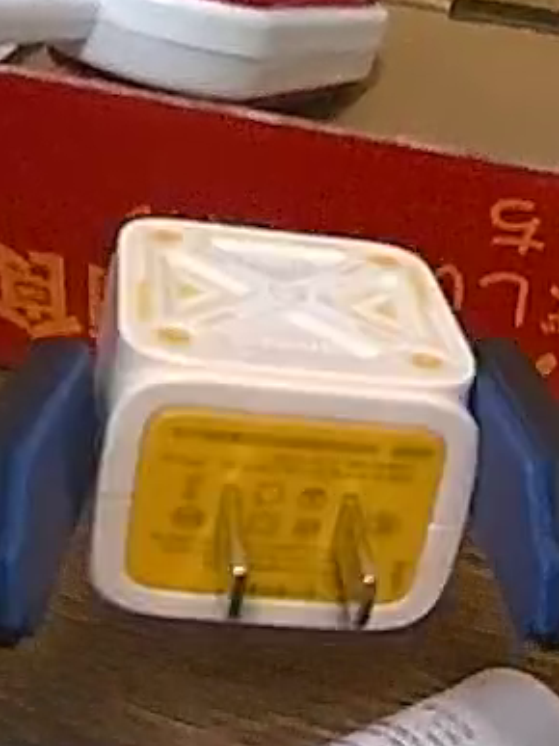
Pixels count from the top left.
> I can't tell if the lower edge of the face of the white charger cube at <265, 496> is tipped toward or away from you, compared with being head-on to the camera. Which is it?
Away
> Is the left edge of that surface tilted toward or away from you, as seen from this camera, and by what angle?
7 deg toward
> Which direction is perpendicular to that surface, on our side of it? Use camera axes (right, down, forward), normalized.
(0.12, 0.33, -0.94)
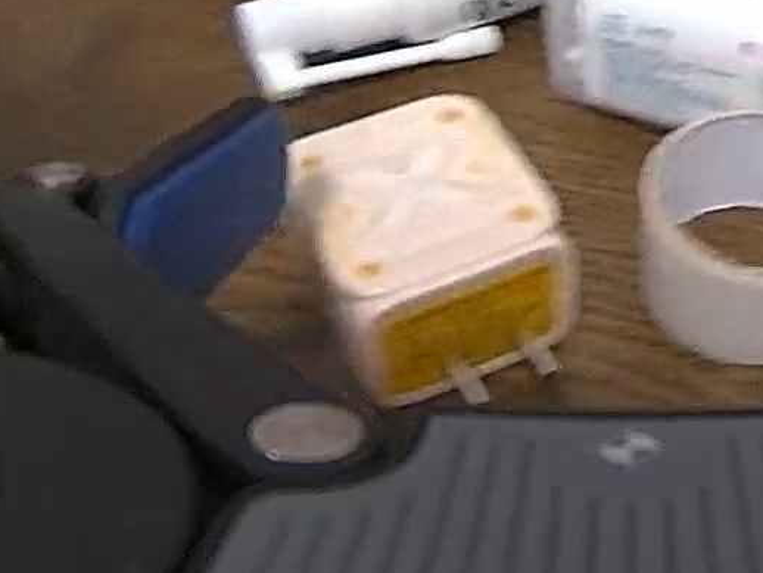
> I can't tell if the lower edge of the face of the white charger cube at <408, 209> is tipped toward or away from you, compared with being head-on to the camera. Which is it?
Toward
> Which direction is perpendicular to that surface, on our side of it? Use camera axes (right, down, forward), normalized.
(-0.10, -0.63, -0.77)
